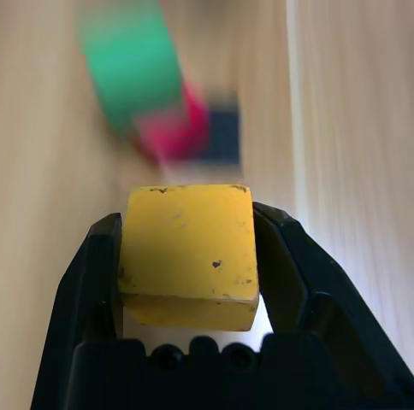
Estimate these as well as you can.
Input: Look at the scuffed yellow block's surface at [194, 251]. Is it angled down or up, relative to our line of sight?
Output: Up
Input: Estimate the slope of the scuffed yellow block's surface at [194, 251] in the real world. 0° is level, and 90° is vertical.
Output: 13°
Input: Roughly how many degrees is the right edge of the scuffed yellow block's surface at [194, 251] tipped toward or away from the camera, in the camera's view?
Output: 2° toward
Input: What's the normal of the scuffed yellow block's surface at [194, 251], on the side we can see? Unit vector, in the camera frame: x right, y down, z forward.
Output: x=-0.01, y=-0.50, z=-0.86
